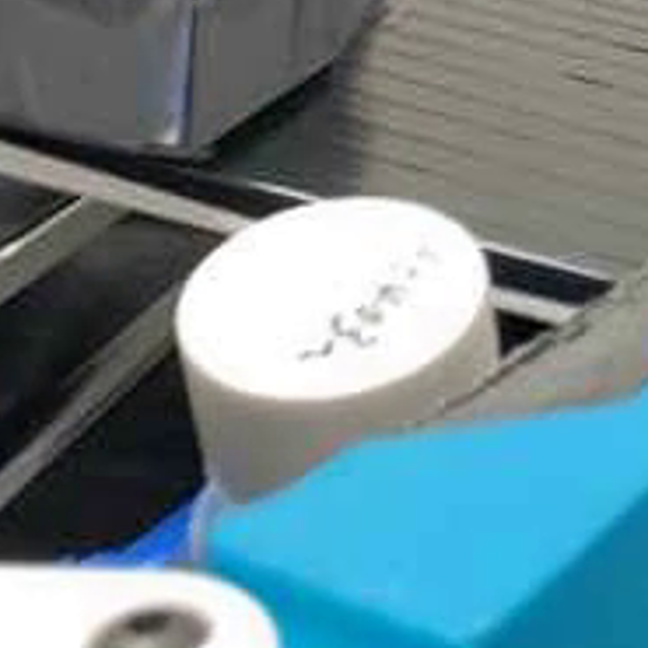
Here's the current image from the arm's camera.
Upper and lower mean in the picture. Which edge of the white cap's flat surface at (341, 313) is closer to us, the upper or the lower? lower
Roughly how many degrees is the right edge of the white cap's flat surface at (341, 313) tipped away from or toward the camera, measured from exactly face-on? toward by 6°
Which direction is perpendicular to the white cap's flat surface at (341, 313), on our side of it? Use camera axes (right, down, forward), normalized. x=-0.08, y=-0.75, z=-0.65
